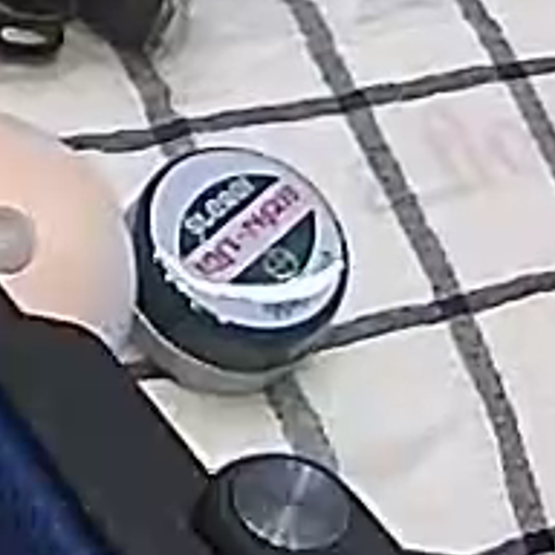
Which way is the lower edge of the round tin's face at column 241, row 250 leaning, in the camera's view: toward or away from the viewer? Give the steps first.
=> Normal (right, down, forward): (0.40, -0.59, -0.70)
Result: toward
